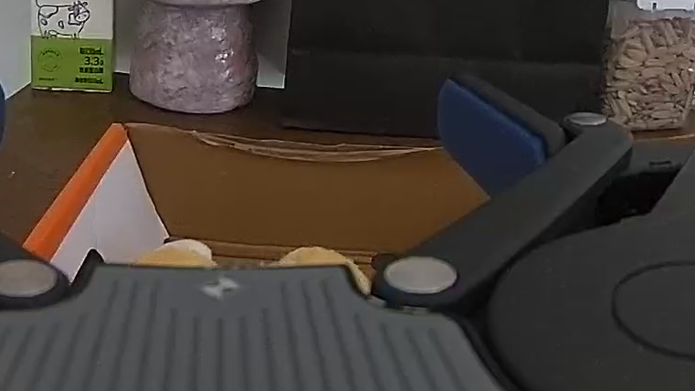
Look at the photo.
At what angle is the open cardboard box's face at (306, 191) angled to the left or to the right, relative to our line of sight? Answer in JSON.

{"direction": "right", "degrees": 1}

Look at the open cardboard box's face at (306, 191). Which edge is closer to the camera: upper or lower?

Upper

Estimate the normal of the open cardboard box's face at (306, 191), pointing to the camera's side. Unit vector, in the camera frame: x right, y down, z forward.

x=0.07, y=0.49, z=-0.87

